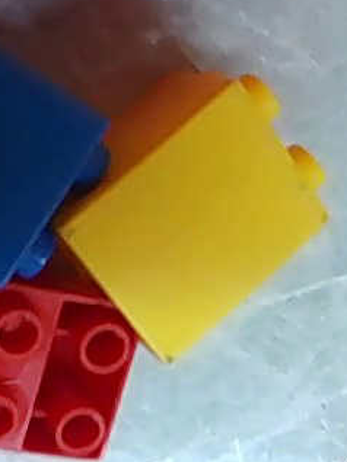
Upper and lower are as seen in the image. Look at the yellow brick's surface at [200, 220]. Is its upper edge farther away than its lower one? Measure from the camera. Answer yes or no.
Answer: No.
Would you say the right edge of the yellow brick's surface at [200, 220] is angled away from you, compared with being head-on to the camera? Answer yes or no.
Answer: Yes.
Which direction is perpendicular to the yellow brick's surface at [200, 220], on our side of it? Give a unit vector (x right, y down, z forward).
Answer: x=0.36, y=0.22, z=-0.91
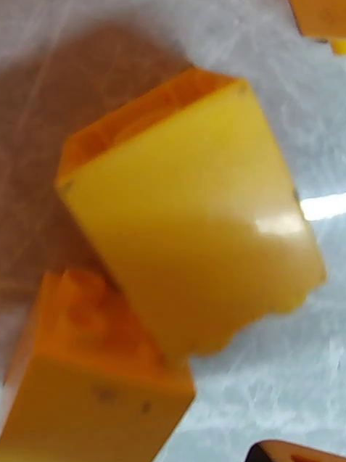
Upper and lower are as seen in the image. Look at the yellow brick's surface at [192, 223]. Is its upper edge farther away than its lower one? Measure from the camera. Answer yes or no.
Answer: No.
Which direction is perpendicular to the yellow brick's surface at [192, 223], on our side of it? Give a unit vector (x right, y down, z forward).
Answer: x=0.15, y=0.39, z=-0.91
